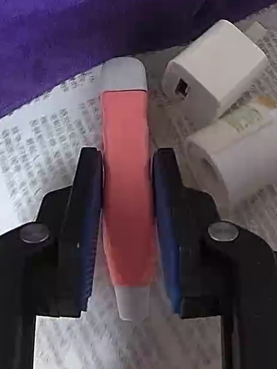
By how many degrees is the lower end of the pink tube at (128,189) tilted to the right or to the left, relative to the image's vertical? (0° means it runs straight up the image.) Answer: 2° right
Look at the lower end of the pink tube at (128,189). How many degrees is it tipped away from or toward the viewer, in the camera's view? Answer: 7° toward
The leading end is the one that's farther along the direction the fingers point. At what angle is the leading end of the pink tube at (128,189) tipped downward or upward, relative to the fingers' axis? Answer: 50° up
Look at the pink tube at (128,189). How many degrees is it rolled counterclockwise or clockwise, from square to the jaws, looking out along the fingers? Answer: 2° CCW
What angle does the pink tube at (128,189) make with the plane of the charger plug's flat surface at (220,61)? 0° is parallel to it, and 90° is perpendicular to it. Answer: 4°
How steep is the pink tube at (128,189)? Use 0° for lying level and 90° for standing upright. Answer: 5°
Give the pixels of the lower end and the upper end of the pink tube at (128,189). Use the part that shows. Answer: (131,320) and (124,57)
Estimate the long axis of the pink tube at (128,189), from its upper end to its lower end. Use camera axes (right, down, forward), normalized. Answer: x=0.04, y=0.99, z=-0.11
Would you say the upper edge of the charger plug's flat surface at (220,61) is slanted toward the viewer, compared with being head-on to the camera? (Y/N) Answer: N
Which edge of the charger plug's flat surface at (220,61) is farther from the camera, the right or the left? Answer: right
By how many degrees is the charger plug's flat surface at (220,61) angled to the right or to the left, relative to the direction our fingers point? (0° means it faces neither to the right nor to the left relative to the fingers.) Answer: 2° right
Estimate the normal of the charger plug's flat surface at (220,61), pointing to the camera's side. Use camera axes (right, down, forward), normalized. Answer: x=0.07, y=-0.18, z=-0.98
